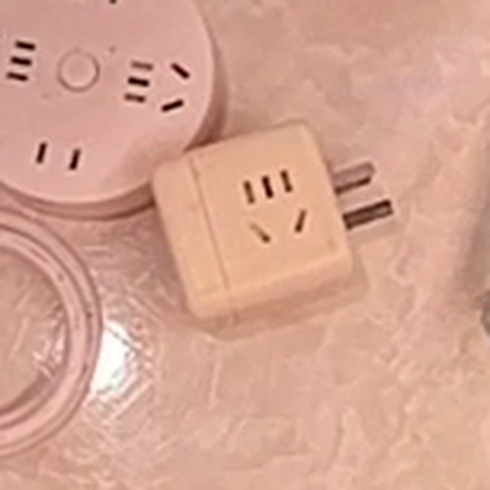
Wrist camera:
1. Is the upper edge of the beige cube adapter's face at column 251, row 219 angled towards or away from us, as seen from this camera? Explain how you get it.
Normal (right, down, forward): x=0.02, y=-0.16, z=-0.99
Result: away from us
